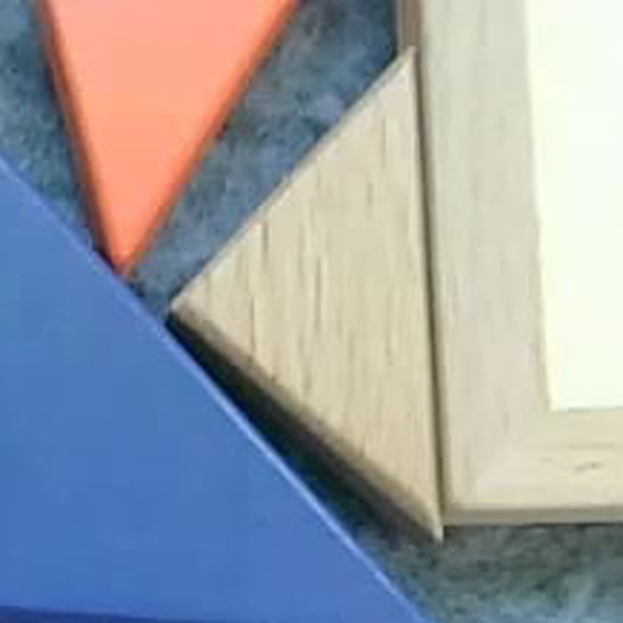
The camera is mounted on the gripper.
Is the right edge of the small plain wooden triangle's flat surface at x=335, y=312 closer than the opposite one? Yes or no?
no

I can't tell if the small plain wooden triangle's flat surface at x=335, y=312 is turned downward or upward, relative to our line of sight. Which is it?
up

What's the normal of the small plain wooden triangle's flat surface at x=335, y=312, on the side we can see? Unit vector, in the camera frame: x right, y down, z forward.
(0.23, -0.33, -0.92)

